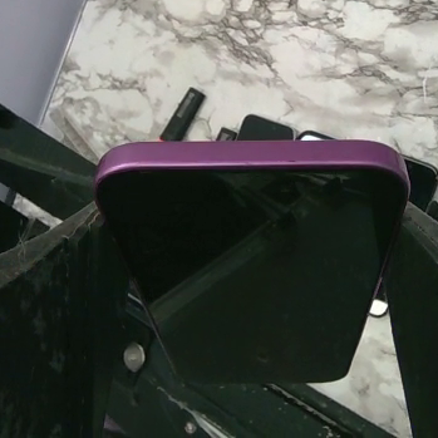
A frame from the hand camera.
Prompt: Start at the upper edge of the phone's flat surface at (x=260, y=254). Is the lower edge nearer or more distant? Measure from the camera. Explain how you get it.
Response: Normal (right, down, forward): (-0.07, 0.80, -0.60)
Result: More distant.

